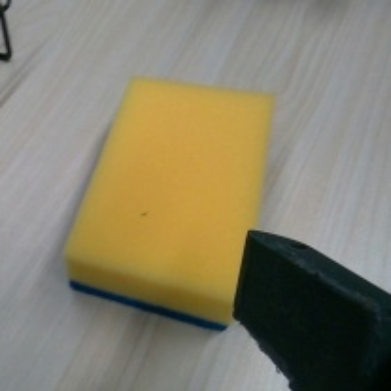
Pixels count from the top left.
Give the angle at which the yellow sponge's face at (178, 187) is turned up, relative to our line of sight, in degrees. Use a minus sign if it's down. 36
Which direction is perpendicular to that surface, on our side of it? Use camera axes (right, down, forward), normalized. (0.18, -0.57, -0.80)
